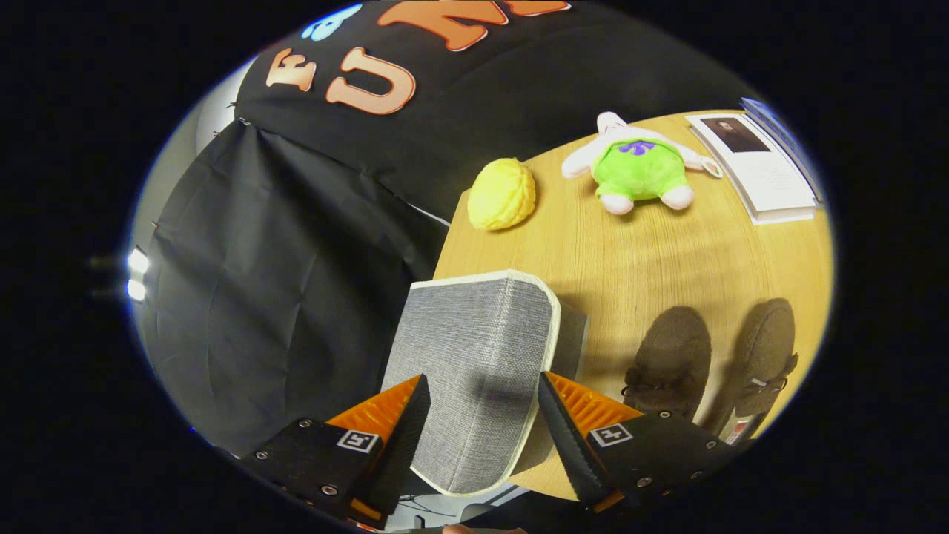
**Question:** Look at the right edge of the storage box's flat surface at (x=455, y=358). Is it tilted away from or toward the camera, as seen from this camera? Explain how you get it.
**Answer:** Normal (right, down, forward): [-0.75, -0.37, -0.55]
Result: Toward the camera

